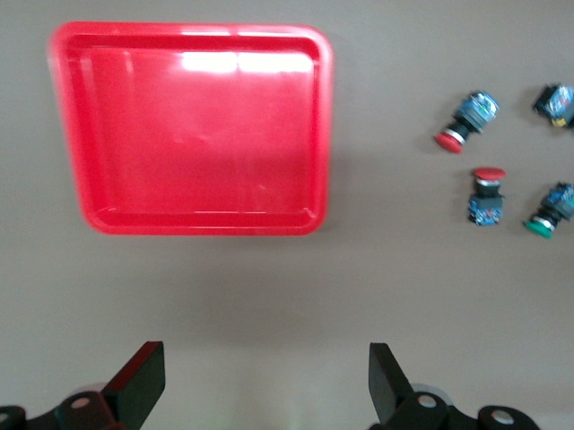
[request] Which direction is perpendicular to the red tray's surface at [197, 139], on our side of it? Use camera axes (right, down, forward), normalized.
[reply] [0.02, 0.31, -0.95]
